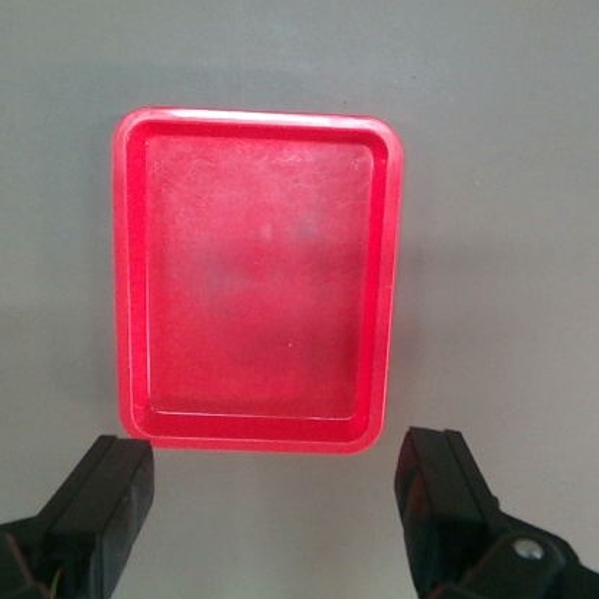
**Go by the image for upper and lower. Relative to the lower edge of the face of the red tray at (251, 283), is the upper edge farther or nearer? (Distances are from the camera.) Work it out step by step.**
Normal (right, down, forward): [-0.02, 0.25, -0.97]
Result: nearer

